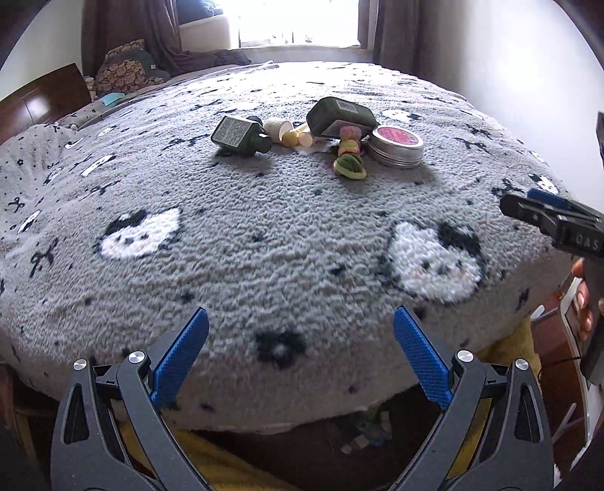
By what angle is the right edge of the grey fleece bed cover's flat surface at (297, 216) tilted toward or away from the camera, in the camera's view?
3° toward
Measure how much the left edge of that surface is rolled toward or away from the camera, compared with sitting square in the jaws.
2° away
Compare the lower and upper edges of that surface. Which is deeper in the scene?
upper
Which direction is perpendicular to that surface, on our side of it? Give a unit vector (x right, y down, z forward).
[-0.02, -0.63, -0.77]
